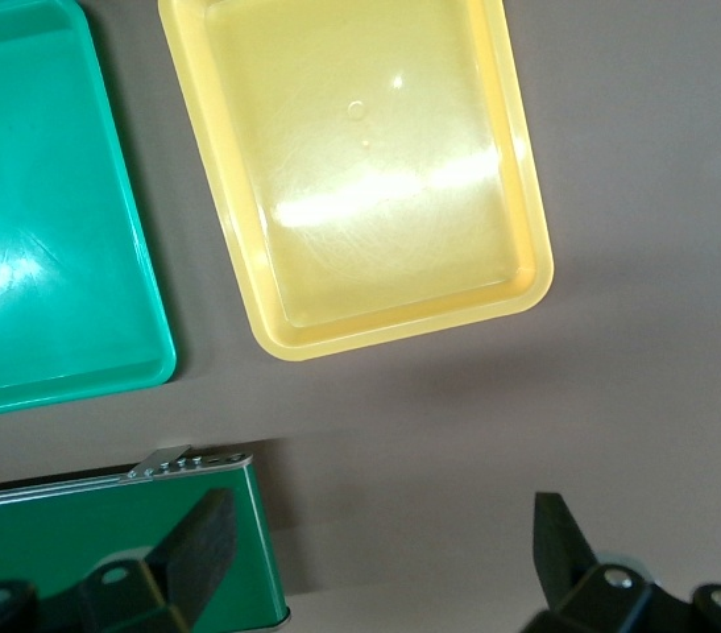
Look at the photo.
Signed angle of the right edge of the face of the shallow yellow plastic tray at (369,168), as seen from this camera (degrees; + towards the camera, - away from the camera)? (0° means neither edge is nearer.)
8
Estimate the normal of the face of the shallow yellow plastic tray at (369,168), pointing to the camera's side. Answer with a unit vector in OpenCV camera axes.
[-0.16, 0.17, -0.97]
